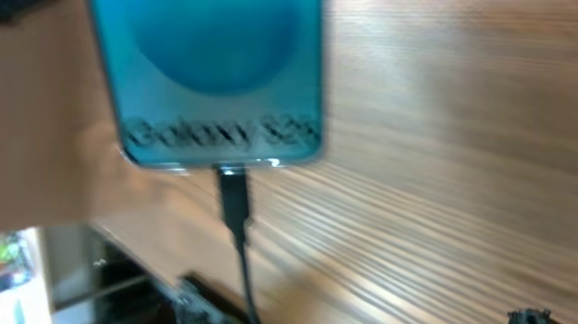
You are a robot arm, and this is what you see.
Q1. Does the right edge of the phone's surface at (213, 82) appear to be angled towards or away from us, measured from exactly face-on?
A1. towards

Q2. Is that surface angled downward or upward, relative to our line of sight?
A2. down

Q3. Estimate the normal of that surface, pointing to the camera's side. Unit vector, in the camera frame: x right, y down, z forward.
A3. (-0.08, 0.34, -0.94)

